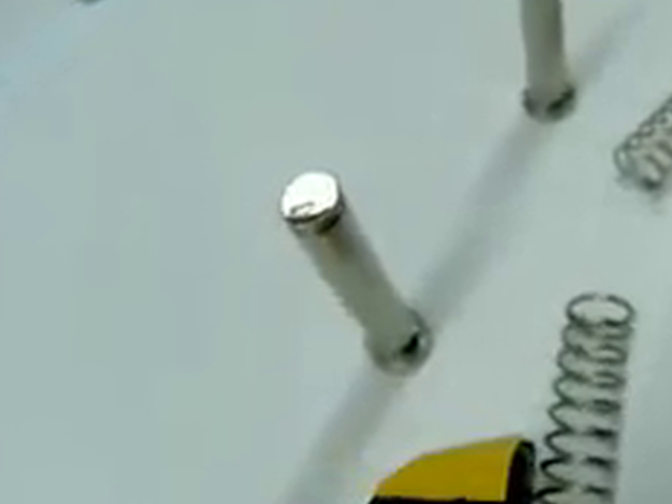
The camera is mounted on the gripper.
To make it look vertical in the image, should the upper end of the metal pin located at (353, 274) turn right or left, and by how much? turn it right by 33 degrees
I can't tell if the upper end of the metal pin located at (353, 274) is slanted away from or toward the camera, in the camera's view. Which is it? toward the camera
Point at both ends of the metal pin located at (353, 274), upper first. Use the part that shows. (295, 179) and (417, 366)
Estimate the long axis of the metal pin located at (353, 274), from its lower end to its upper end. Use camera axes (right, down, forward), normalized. [-0.35, -0.53, -0.77]
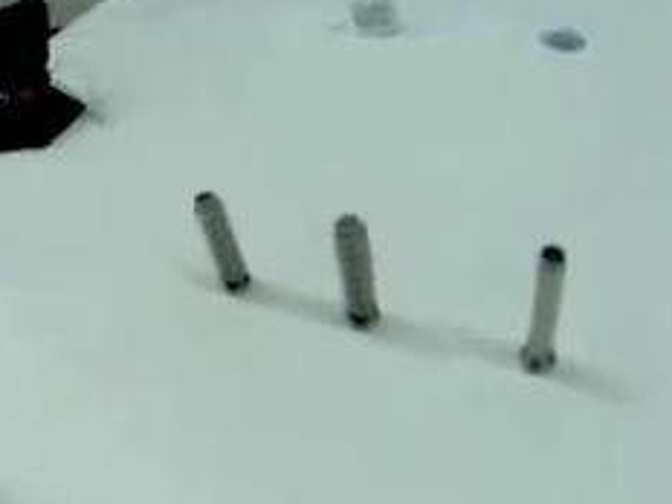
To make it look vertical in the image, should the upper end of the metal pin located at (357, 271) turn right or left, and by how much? turn it right by 8 degrees
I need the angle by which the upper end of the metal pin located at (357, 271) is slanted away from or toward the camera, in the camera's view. toward the camera by 44 degrees
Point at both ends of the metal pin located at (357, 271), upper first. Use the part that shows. (347, 214) and (364, 328)
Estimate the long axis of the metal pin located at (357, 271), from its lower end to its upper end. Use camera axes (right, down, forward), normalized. [-0.15, -0.74, -0.66]
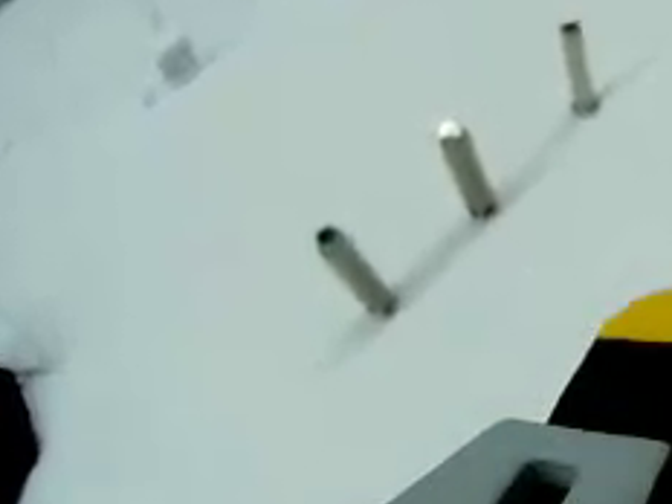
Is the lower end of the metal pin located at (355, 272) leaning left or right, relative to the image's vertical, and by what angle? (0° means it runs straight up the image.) right by 40 degrees
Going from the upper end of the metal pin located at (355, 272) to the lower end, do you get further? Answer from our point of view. yes
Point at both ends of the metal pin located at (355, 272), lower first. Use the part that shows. (392, 314) and (321, 229)
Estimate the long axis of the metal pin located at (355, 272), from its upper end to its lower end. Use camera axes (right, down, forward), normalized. [0.47, 0.55, 0.69]
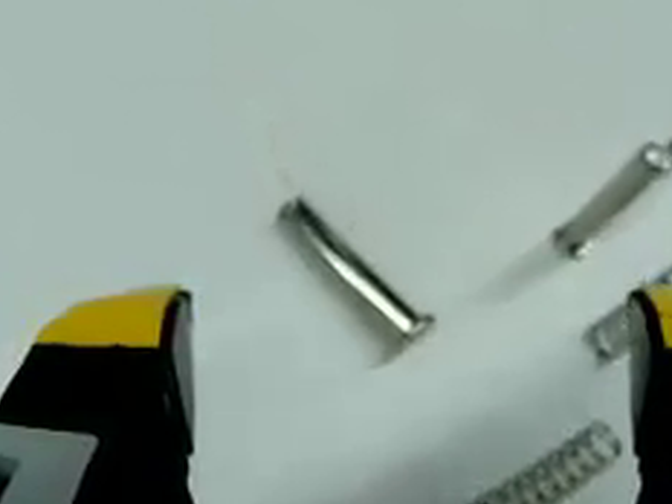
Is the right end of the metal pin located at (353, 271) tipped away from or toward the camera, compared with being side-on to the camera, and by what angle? toward the camera by 7 degrees
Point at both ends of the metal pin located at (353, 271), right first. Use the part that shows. (421, 337) and (287, 202)
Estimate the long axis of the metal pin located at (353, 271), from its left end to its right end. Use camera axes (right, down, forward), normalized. [0.68, 0.72, -0.15]
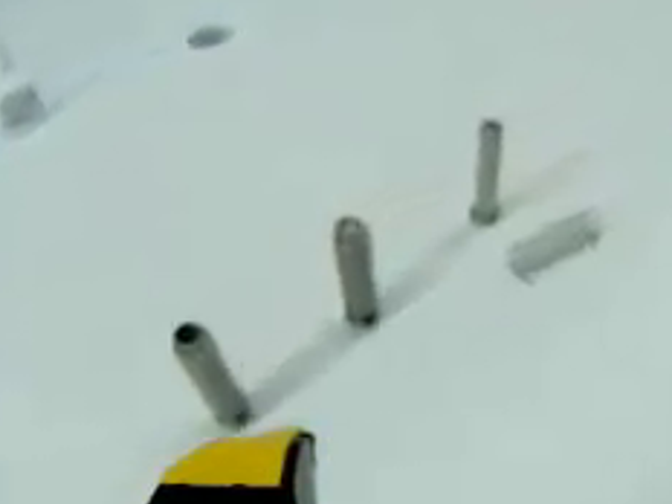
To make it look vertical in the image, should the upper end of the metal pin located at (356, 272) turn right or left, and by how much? turn it right by 8 degrees
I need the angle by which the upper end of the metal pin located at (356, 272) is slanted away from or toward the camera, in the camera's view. toward the camera by 49 degrees
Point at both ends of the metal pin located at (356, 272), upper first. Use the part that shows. (349, 217) and (365, 326)
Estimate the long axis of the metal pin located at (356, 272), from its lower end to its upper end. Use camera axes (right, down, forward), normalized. [-0.11, -0.69, -0.72]
